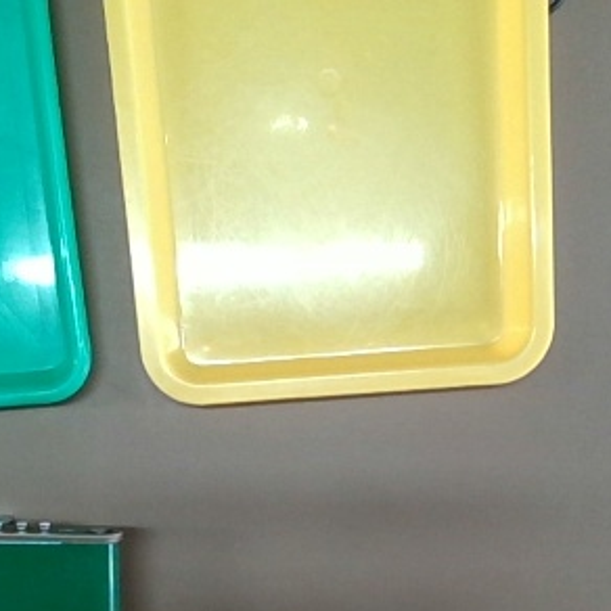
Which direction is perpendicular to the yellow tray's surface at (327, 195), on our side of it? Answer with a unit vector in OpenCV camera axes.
x=0.03, y=-0.05, z=-1.00
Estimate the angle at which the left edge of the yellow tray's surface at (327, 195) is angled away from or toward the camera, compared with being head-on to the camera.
3 degrees toward
